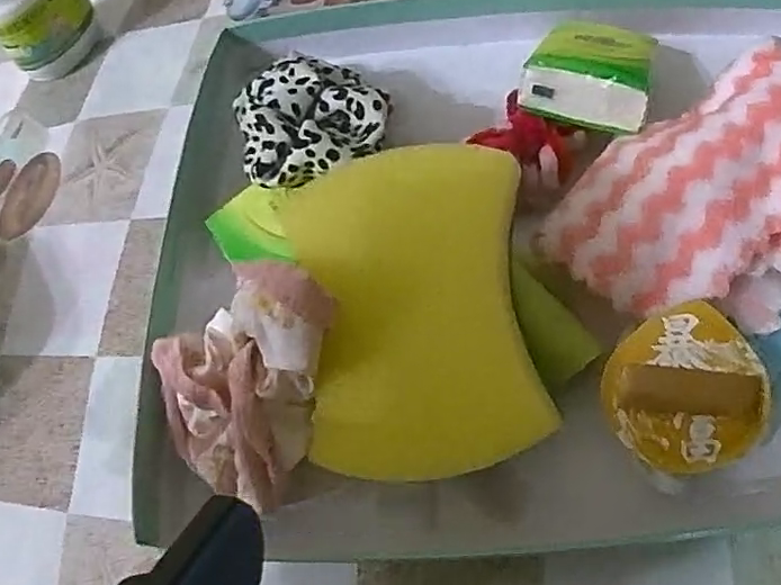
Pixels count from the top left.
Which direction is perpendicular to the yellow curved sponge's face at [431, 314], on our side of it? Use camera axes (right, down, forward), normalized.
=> x=-0.24, y=-0.13, z=-0.96
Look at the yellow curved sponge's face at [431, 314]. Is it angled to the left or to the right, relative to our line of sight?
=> To the left
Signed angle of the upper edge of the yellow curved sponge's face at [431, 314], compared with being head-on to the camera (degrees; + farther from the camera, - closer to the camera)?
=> 6
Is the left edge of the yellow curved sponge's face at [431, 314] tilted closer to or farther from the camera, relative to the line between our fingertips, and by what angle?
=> 2° farther from the camera
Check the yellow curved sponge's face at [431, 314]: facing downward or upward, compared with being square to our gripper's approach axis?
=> Upward
